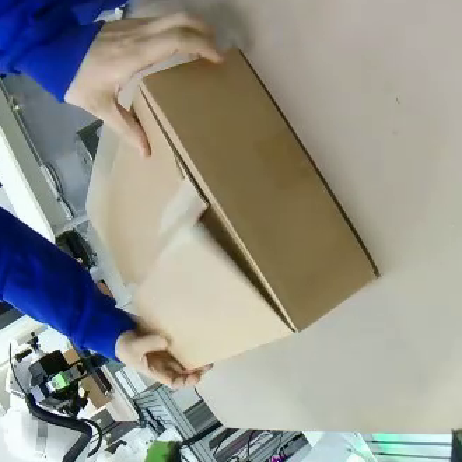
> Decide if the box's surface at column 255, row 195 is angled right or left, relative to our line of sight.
Right
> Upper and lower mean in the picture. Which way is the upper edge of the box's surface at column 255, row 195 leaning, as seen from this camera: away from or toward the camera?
Away
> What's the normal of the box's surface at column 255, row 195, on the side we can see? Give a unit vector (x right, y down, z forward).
x=0.35, y=-0.31, z=-0.88
